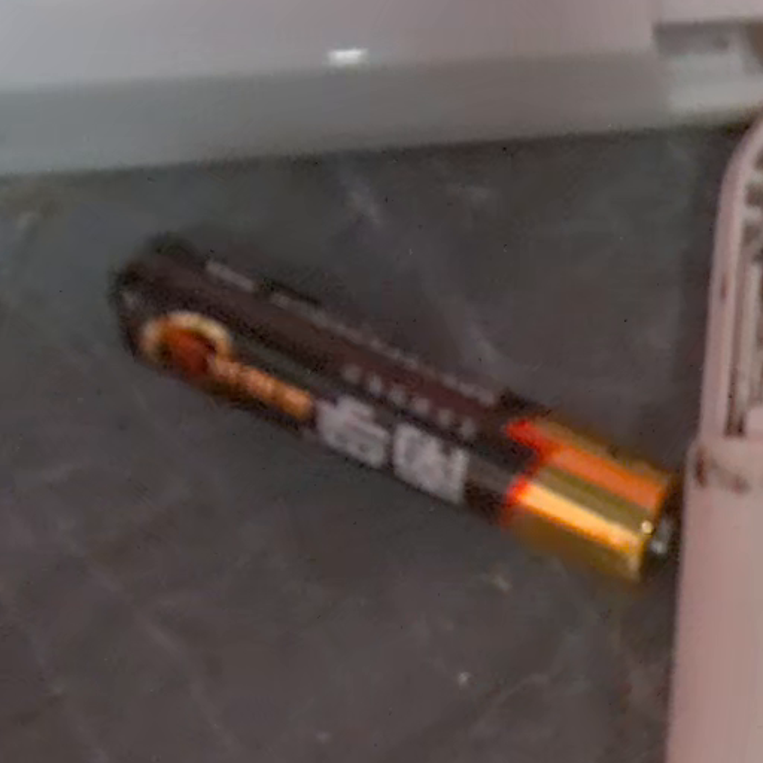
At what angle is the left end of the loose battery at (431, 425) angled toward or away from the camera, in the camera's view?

away from the camera by 26°

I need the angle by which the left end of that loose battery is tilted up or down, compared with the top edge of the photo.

up by 24°

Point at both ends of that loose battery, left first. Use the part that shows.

(112, 281) and (678, 537)

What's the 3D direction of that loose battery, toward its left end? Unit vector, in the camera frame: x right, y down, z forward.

(-0.83, -0.32, 0.46)

